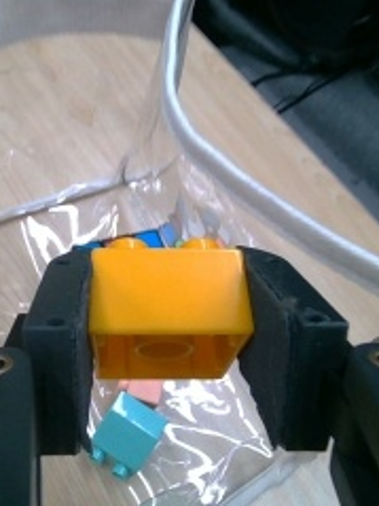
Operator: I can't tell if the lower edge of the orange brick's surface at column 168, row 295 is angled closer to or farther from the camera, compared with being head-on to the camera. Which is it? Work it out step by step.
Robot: Normal (right, down, forward): [0.13, -0.45, -0.88]
Result: Closer
